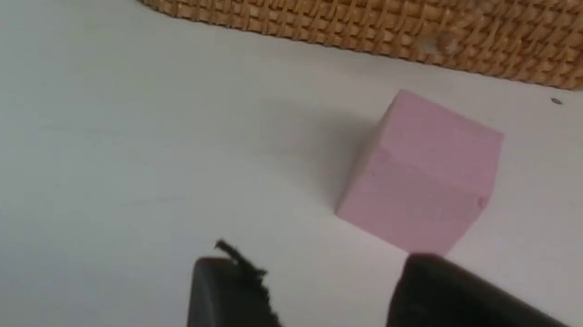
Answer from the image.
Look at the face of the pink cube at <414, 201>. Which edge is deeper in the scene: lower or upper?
the lower edge
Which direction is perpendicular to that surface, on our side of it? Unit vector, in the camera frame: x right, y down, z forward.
[-0.25, 0.59, -0.76]
